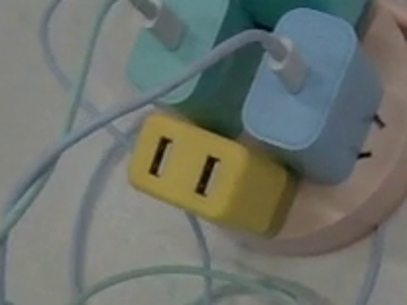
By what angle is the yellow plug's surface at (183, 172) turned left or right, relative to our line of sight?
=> 27 degrees left
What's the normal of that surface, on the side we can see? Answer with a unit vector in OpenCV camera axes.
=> x=-0.43, y=-0.20, z=-0.88
